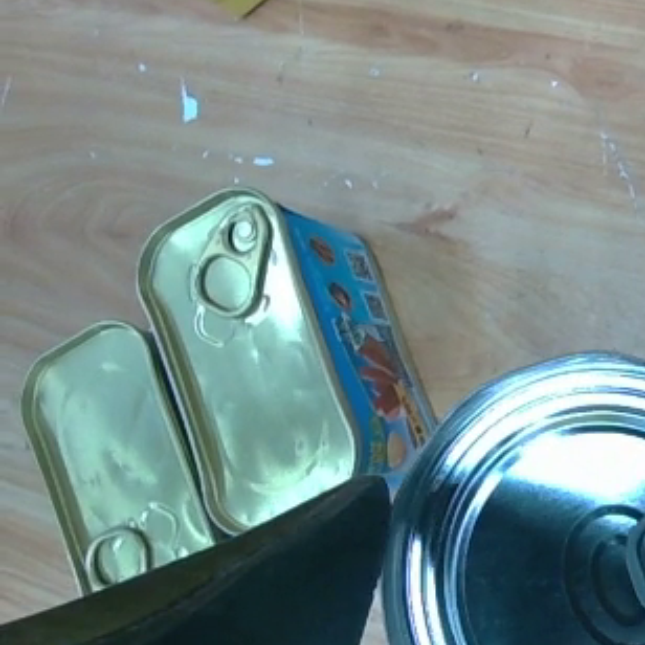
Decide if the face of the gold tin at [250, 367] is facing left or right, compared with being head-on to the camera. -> Left
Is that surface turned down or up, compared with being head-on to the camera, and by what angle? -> 4 deg up
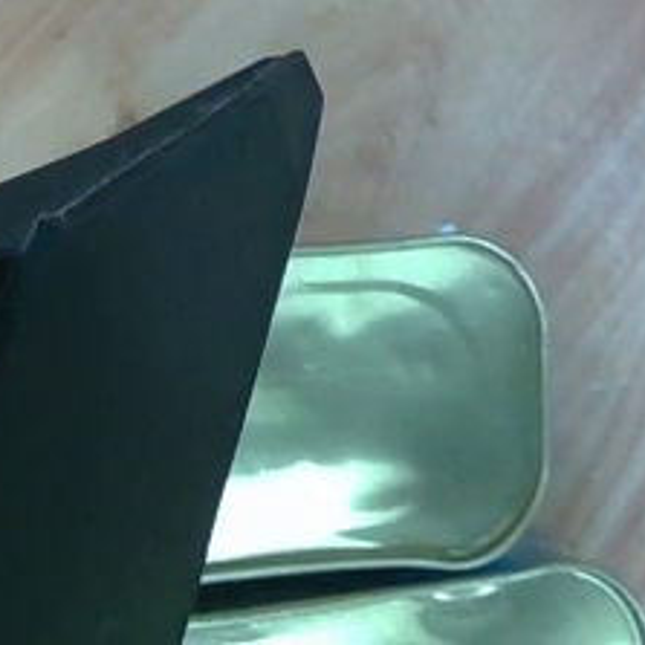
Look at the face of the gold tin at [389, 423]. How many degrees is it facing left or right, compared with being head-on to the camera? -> 1 deg left
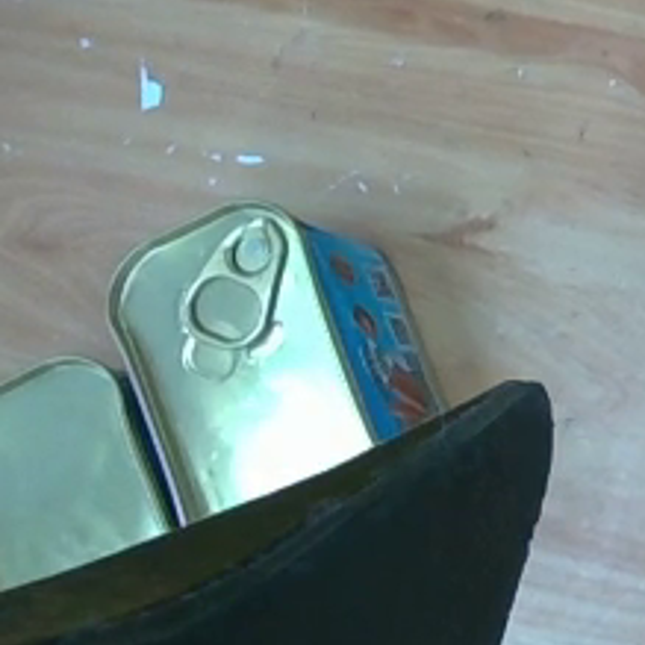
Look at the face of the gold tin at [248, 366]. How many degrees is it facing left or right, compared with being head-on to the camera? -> 36 deg left
